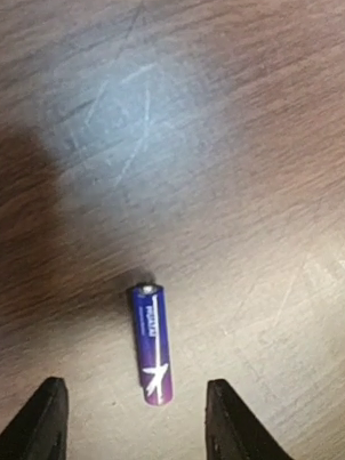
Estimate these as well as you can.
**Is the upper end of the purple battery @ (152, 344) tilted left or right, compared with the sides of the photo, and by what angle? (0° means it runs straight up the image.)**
5° left.

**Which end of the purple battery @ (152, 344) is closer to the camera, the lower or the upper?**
The upper end.

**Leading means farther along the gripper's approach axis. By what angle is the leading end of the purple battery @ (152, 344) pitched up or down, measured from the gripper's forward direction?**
71° up.

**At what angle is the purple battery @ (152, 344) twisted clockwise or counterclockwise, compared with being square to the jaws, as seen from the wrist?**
6° counterclockwise.

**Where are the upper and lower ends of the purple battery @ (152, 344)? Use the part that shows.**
(146, 284) and (157, 405)

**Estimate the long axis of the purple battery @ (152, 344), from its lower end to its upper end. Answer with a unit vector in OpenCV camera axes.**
x=-0.08, y=-0.98, z=-0.19

